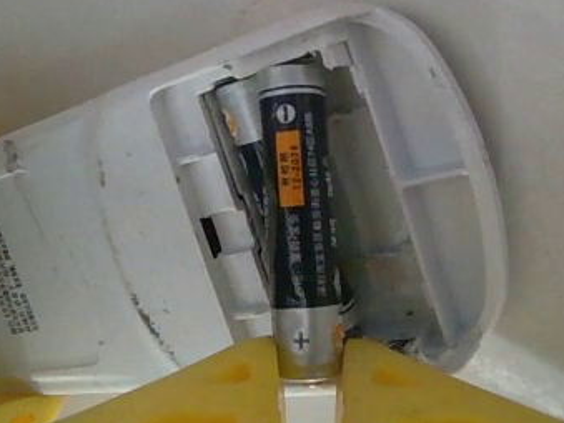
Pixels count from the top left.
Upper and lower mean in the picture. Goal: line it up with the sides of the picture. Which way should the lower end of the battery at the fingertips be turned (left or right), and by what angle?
turn it left by 4 degrees
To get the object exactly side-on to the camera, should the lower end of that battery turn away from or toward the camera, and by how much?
turn it toward the camera by 1 degree
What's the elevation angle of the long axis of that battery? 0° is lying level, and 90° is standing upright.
15 degrees
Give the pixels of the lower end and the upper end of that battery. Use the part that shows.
(311, 380) and (286, 63)
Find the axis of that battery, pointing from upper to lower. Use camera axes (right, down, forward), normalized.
x=0.08, y=1.00, z=0.00
